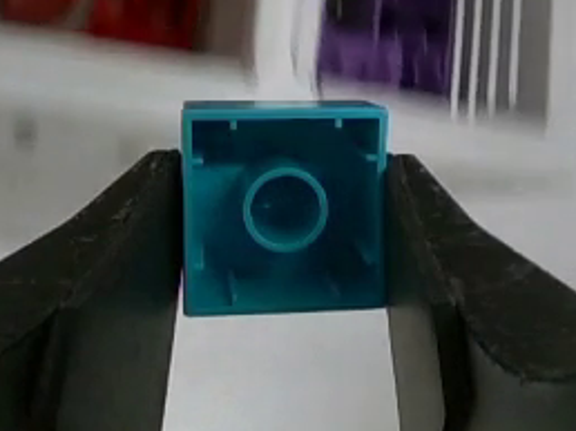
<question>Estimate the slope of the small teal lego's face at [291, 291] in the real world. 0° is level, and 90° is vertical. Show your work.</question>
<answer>Normal (right, down, forward): [0.09, 0.09, -0.99]
Up: [0.32, -0.05, -0.95]
Result: 15°</answer>
